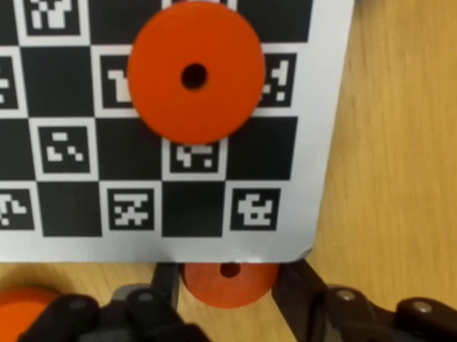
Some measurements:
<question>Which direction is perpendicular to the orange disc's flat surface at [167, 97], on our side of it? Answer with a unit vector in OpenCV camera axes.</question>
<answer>x=0.17, y=0.30, z=-0.94</answer>
